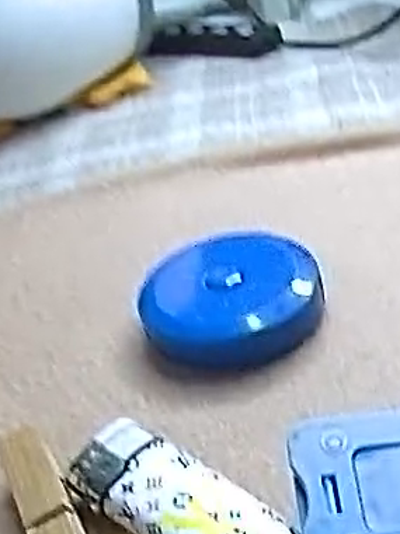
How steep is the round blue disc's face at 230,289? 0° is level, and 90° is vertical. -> 4°.
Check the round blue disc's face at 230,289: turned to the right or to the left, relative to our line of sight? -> Left.
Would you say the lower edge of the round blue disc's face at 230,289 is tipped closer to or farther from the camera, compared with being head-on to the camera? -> Closer.
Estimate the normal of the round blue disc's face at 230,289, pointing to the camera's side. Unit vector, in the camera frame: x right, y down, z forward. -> [-0.22, -0.76, -0.62]
